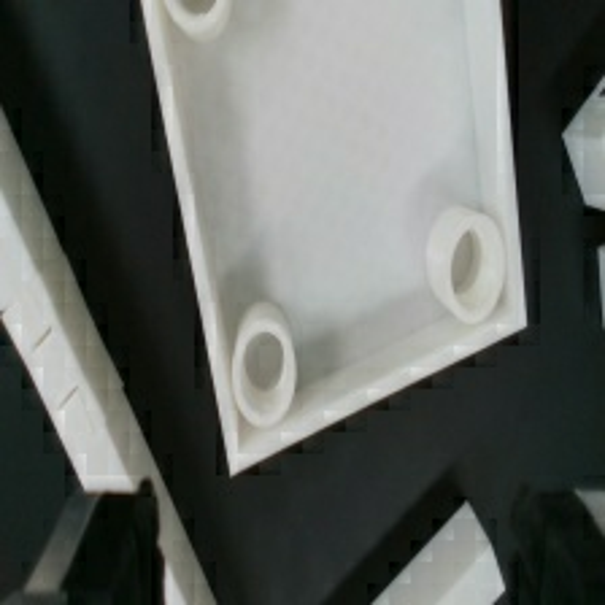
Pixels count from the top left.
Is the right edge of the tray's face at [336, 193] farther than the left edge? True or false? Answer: True.
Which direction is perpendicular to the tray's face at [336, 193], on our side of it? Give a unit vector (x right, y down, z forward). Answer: x=0.11, y=0.21, z=-0.97
